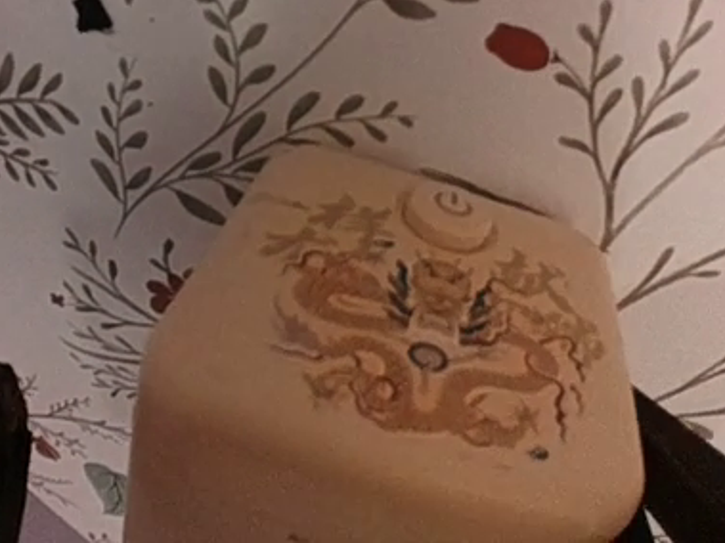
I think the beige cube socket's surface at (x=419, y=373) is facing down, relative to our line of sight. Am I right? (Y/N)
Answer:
N
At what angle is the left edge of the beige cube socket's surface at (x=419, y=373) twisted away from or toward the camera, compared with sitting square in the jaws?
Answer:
Toward by 13 degrees
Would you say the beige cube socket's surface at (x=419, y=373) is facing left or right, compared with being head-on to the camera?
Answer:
Right
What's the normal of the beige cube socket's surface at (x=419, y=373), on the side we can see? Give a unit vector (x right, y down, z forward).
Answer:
(0.29, -0.65, -0.70)
